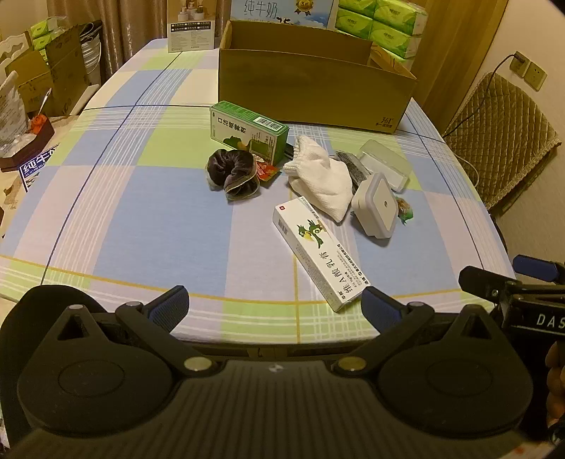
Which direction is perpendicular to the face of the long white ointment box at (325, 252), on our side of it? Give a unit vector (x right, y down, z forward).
[0.14, -0.56, -0.81]
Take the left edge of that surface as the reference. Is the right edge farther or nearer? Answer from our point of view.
Farther
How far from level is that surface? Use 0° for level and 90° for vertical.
1°
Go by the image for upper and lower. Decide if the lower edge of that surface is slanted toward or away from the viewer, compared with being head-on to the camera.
Toward
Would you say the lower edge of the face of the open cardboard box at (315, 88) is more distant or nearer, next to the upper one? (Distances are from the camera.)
More distant
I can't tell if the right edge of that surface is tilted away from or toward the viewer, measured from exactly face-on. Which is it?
Away
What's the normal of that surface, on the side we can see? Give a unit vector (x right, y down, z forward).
[0.12, 0.85, -0.51]
